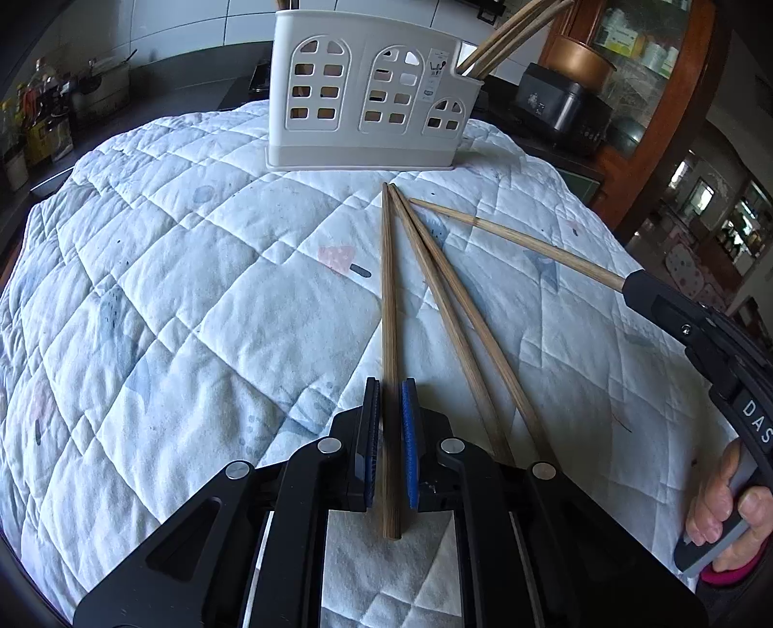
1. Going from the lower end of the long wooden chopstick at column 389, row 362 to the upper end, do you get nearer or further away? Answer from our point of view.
further away
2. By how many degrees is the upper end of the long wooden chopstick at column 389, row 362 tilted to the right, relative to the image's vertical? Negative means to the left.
-1
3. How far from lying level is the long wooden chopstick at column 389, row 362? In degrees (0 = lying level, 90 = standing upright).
0°
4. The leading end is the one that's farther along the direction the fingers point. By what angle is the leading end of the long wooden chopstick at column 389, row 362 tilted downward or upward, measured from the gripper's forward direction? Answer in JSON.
{"direction": "up", "degrees": 38}
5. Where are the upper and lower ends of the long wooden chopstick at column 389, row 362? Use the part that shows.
column 385, row 182 and column 394, row 539
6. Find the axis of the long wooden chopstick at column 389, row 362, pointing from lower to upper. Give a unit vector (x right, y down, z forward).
[-0.02, -0.80, 0.60]
